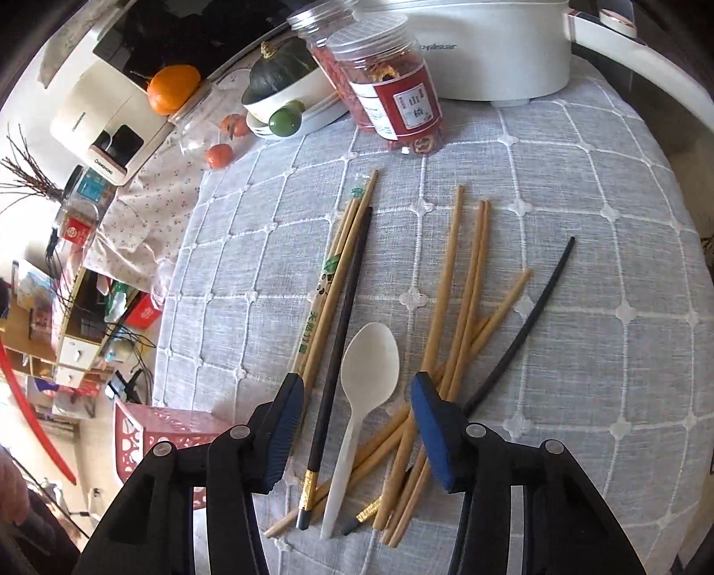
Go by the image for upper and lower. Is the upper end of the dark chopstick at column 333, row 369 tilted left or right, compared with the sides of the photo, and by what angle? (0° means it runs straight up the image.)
Right by 12 degrees.
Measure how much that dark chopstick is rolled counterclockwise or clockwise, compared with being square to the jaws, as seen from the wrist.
Clockwise by 13 degrees.
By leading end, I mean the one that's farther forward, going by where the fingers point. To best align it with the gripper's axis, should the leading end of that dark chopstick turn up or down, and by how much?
Turn it down by 61 degrees.
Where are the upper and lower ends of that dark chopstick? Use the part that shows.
column 369, row 206 and column 301, row 530
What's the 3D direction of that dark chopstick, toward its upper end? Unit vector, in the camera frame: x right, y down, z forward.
[0.20, -0.93, 0.32]
